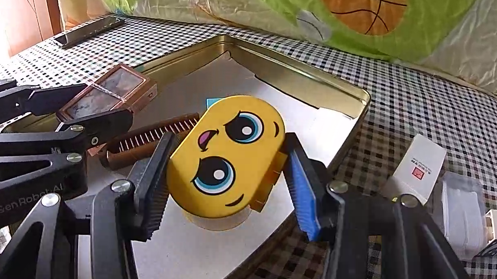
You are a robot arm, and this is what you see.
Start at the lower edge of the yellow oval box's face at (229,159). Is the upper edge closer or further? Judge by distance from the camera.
further
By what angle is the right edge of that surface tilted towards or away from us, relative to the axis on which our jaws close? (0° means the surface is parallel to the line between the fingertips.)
2° towards
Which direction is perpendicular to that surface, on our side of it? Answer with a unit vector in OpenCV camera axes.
(0.04, -0.48, -0.87)
